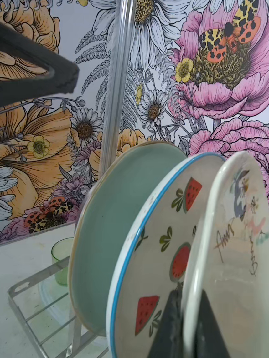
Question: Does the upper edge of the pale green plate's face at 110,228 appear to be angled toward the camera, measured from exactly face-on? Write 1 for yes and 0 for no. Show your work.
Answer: Normal (right, down, forward): x=0.71, y=0.17, z=-0.69
Result: 1

